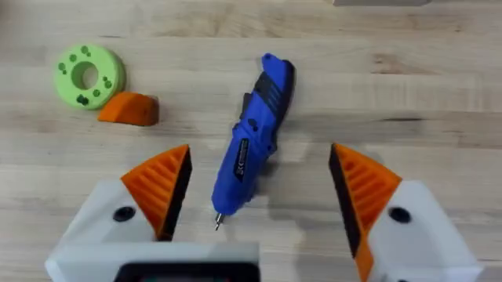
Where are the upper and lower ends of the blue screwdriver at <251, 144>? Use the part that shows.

<286, 60> and <215, 229>

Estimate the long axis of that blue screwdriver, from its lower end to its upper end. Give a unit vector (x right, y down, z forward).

x=0.39, y=-0.92, z=0.03

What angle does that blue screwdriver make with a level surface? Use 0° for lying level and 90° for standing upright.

3°

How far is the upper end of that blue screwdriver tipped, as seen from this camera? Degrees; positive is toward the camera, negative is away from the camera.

-1

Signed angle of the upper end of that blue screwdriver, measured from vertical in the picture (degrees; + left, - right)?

-23

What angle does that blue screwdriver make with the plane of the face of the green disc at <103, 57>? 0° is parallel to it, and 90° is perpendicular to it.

3°

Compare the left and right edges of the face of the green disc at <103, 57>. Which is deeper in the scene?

The left edge

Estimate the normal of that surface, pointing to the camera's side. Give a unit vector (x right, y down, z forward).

x=-0.09, y=0.00, z=-1.00

